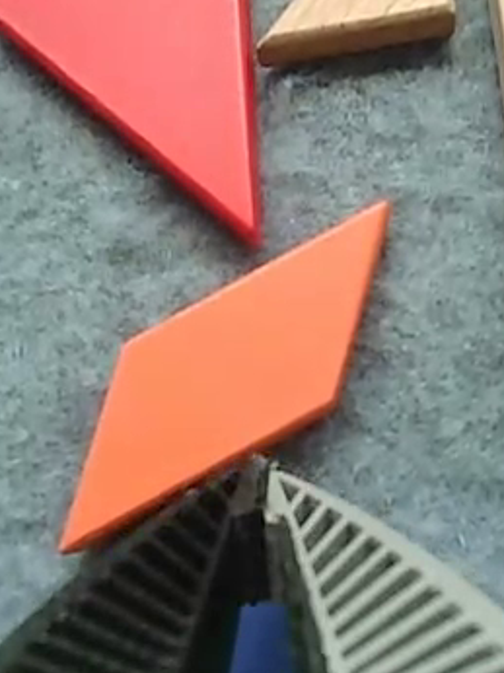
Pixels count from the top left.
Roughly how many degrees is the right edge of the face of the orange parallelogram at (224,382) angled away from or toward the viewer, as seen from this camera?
toward by 12 degrees

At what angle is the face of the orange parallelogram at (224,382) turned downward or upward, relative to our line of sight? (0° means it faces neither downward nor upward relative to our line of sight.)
up by 12 degrees

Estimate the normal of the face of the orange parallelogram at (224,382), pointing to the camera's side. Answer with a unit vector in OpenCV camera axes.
x=-0.18, y=-0.25, z=-0.95

